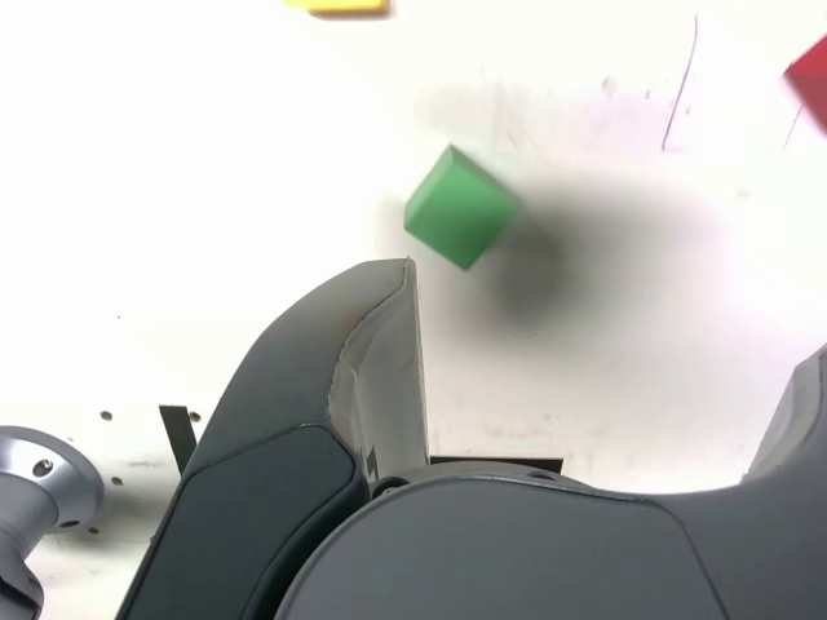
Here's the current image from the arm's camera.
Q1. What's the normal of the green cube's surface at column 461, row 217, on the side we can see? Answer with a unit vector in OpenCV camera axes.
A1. (0.01, 0.43, -0.90)

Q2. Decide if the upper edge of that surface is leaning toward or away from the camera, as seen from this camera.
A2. Toward.

